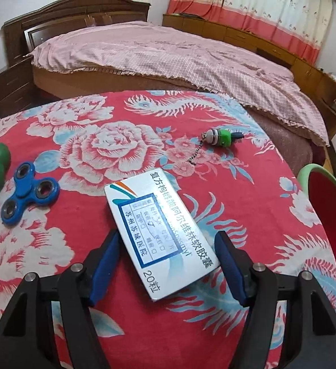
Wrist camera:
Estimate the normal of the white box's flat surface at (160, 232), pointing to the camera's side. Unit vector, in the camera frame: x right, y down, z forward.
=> x=0.11, y=-0.60, z=-0.80
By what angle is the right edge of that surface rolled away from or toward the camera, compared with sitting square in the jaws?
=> Away from the camera by 6°
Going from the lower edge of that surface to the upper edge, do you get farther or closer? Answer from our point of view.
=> Farther
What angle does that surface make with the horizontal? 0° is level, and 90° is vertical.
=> 1°
